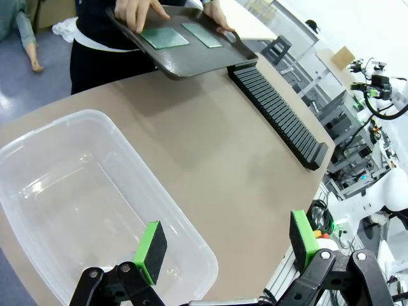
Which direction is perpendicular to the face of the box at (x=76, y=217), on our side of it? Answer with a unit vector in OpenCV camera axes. (0.49, -0.48, -0.73)
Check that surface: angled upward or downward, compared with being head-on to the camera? Up.
